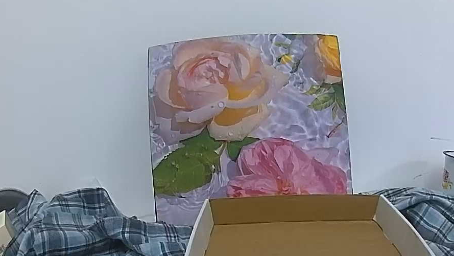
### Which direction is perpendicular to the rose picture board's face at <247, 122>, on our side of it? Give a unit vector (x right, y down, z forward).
(-0.04, -0.20, -0.98)

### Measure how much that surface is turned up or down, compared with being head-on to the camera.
12 degrees up

